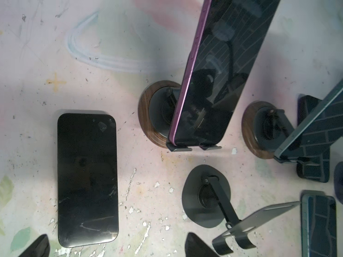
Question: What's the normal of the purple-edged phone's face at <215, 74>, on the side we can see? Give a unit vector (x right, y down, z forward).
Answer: (0.53, 0.36, -0.77)

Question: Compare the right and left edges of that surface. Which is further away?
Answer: the right edge

